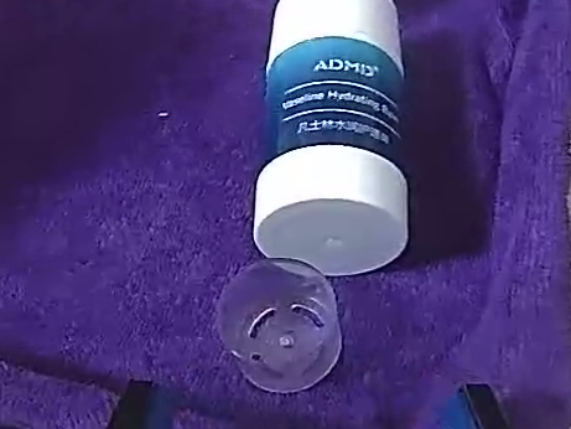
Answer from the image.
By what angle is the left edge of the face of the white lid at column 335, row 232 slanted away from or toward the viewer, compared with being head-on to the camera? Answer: 3 degrees away from the viewer
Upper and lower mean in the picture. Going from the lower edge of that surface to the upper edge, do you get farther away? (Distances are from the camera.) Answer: No
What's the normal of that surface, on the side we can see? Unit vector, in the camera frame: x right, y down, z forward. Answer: x=-0.07, y=0.81, z=-0.58
